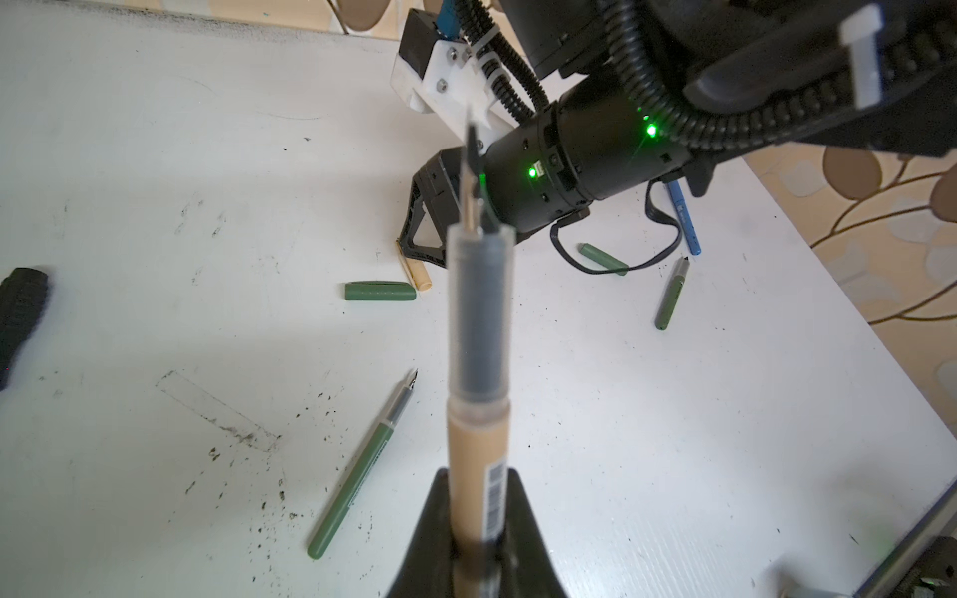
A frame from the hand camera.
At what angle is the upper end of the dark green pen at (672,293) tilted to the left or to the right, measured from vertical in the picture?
21° right
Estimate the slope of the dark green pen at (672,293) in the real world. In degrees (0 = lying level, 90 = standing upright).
1°
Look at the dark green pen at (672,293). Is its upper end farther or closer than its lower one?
farther
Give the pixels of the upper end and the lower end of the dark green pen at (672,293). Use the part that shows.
(686,256) and (659,329)
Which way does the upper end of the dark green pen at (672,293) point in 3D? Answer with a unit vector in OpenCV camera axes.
x=0.56, y=-0.66, z=0.50
